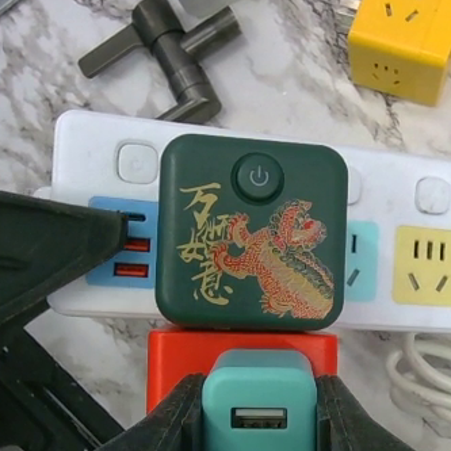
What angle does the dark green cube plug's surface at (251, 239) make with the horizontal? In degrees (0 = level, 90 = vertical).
17 deg
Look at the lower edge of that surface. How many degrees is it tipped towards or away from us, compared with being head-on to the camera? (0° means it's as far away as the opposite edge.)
Towards by 8 deg
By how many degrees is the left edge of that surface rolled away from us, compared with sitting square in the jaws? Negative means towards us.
-7
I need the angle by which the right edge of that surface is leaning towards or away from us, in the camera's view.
Away by 3 deg
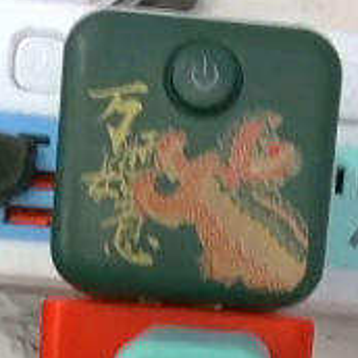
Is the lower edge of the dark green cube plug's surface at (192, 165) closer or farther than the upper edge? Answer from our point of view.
Closer
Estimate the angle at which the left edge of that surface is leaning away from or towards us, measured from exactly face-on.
Towards by 2 deg
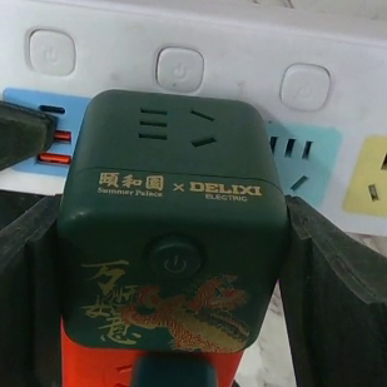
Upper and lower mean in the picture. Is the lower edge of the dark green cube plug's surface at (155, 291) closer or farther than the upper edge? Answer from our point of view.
Farther
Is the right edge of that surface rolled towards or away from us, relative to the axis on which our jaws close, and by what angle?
Away by 2 deg
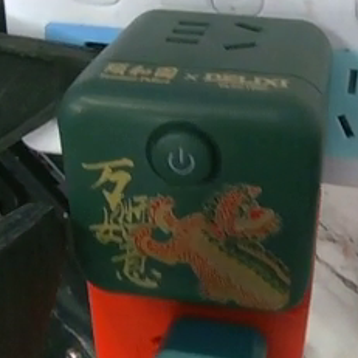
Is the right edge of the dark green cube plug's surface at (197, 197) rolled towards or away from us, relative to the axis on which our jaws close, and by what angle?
Towards by 8 deg
